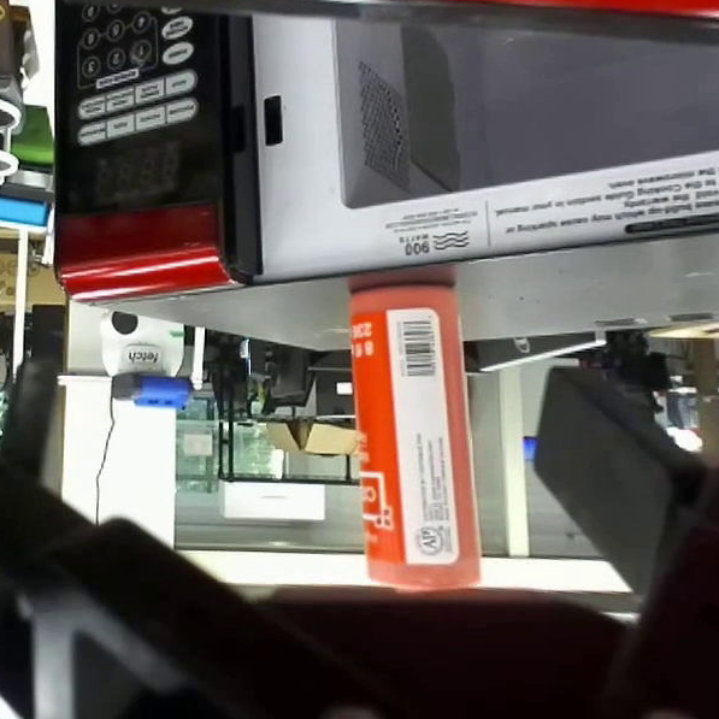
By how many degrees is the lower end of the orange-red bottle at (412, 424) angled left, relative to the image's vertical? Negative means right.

-5

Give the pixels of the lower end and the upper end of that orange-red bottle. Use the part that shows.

(428, 588) and (397, 270)

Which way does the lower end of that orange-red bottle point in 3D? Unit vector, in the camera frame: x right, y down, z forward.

x=0.07, y=0.99, z=-0.10

